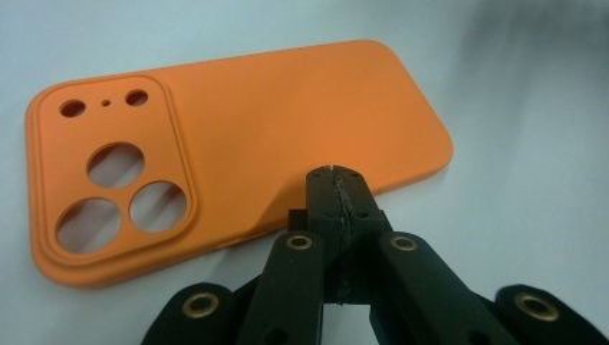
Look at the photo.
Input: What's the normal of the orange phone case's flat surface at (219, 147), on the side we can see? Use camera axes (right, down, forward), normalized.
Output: (0.25, -0.40, -0.88)
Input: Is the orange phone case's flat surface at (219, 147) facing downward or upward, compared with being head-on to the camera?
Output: Up.
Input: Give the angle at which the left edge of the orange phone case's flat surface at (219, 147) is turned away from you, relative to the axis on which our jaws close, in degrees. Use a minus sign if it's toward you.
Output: -15
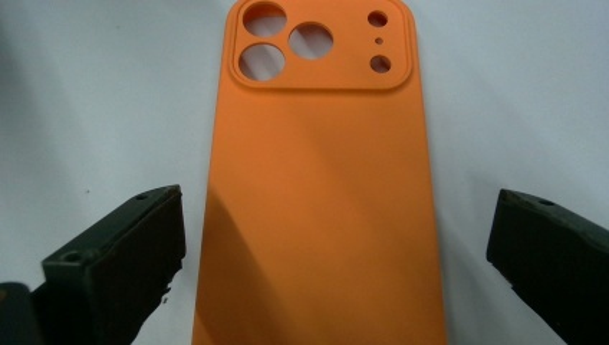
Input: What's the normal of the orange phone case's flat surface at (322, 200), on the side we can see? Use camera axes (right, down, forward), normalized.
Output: (-0.02, -0.26, -0.97)
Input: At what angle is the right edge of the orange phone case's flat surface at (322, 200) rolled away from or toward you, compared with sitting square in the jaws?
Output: 2 degrees toward.
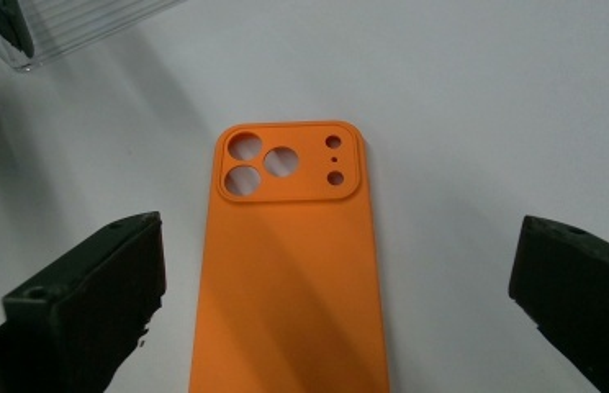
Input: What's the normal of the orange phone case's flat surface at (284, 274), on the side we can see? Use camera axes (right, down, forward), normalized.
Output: (-0.05, -0.40, -0.91)
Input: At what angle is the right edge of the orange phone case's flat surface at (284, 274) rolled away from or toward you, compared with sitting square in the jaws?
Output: 4 degrees toward.
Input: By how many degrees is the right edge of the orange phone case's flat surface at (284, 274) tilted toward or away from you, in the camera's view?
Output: 6 degrees toward.
